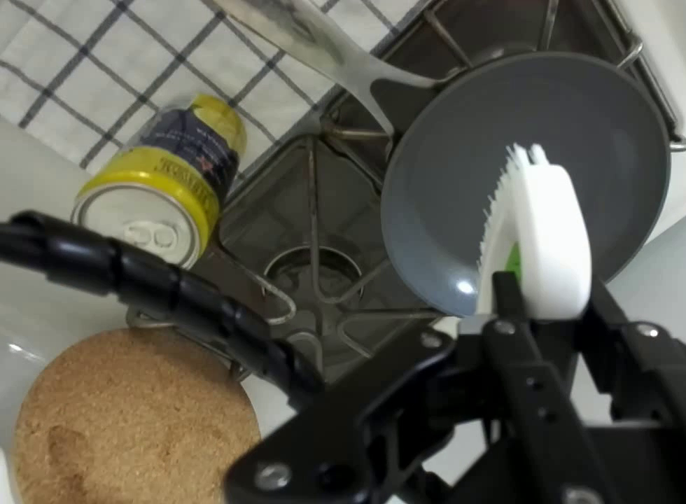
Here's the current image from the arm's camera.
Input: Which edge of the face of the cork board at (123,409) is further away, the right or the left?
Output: the right edge
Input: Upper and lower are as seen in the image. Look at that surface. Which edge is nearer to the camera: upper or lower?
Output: the lower edge
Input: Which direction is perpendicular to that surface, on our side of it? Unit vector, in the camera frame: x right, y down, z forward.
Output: (0.73, -0.39, -0.56)
